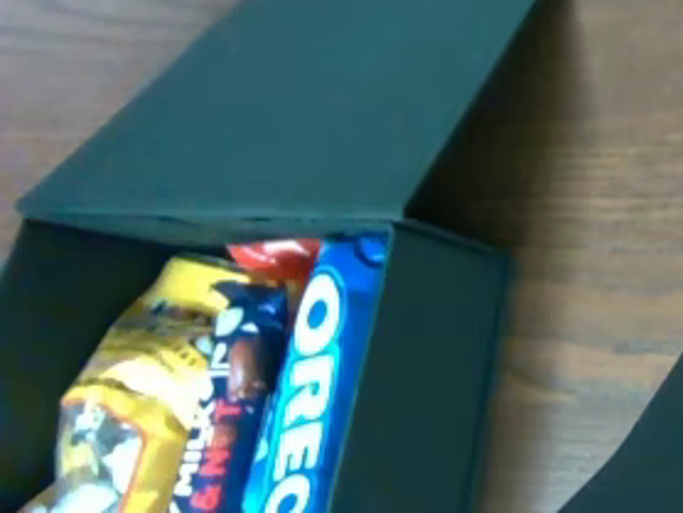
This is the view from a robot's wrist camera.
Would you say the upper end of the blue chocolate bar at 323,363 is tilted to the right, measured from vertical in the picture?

yes

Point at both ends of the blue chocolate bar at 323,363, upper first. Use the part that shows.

356,232 and 285,512

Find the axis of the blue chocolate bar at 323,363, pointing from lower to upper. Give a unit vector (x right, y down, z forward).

[0.18, -0.96, 0.21]

